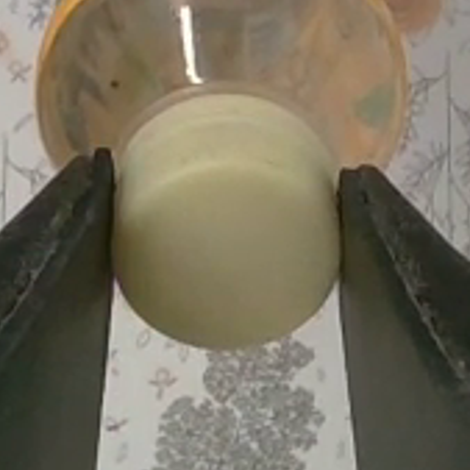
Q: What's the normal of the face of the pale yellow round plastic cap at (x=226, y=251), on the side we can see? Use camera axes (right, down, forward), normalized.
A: x=0.07, y=0.38, z=-0.92
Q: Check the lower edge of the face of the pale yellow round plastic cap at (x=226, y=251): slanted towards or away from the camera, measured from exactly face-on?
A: away
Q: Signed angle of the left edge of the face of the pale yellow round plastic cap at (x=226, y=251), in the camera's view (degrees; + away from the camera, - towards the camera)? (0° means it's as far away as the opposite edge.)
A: -4
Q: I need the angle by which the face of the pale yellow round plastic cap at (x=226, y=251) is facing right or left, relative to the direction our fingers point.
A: 6 degrees right
